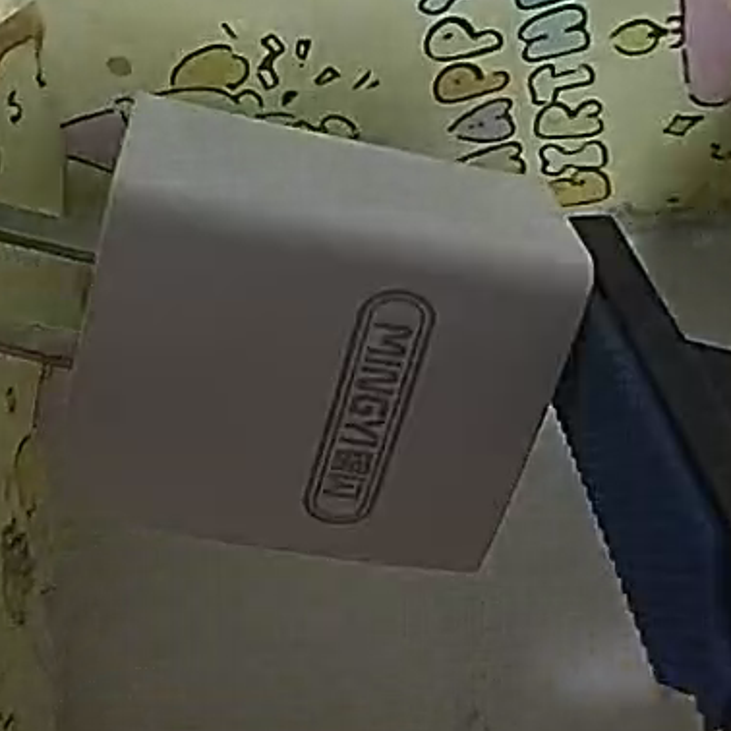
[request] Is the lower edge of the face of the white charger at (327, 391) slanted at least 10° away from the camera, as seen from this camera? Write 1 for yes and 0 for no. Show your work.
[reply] Normal (right, down, forward): [0.09, 0.52, -0.85]
Result: 1
